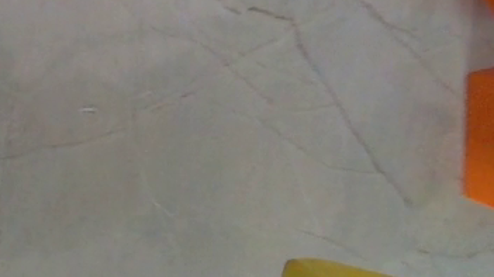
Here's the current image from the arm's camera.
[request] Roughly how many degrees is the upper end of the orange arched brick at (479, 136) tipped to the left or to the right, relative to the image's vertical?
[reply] 1° right
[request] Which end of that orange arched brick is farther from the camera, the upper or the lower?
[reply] lower
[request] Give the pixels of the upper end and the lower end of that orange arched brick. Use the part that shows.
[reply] (480, 69) and (478, 204)
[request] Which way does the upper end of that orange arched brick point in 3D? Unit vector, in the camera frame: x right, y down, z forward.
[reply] [-0.07, -0.92, -0.39]
